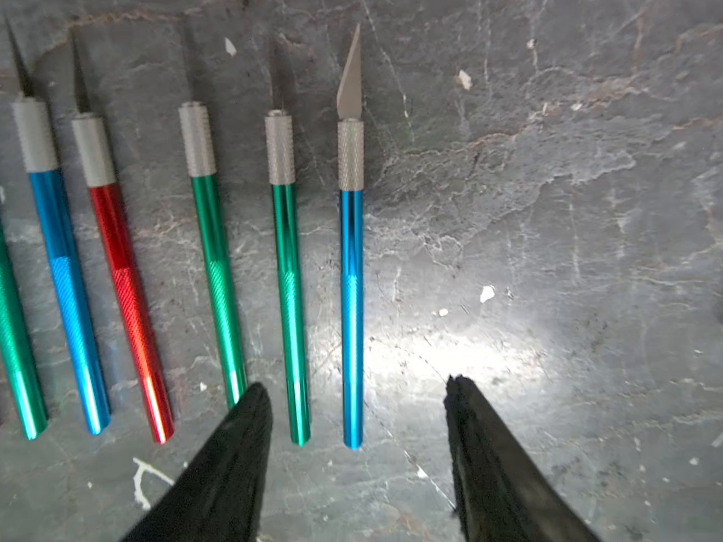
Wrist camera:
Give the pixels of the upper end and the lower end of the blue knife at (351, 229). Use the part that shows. (349, 25) and (354, 449)
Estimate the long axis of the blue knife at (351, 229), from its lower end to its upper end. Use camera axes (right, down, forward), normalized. [-0.01, -0.92, -0.38]
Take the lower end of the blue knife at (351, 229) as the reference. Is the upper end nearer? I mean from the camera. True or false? true
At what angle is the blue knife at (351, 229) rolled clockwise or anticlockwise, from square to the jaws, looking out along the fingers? 0°
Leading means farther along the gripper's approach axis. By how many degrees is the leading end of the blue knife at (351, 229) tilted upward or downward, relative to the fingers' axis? upward by 75°
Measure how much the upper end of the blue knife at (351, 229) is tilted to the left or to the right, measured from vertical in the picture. to the left by 1°
